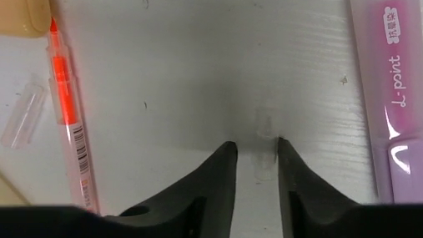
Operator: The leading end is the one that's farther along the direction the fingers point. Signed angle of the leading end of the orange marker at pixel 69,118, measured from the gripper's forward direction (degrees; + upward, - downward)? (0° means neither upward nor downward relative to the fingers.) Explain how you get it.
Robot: Ends: upper 51,18; lower 88,216
Axis, lower to upper (right, down, forward): x=0.03, y=-0.86, z=-0.50
Fingers: x=0.10, y=-0.79, z=0.60
Result: 67
